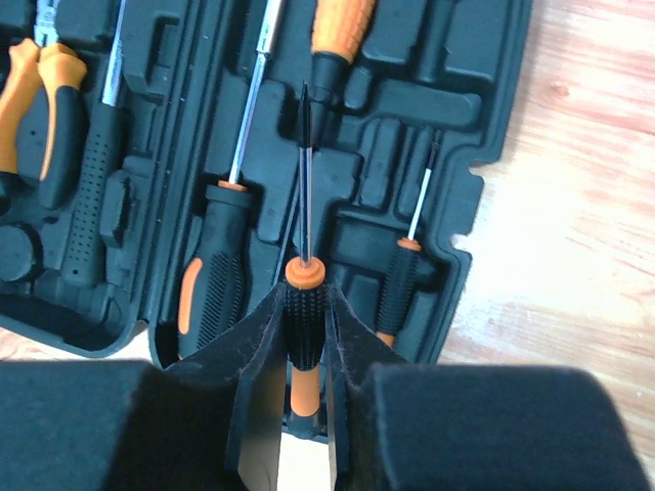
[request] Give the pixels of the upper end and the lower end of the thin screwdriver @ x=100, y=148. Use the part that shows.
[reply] x=126, y=0 and x=75, y=286
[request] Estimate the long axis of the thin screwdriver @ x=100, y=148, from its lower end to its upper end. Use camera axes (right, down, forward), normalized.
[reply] (0.21, -0.97, -0.07)
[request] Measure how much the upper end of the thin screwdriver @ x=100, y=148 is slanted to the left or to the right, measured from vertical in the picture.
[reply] to the right by 10 deg
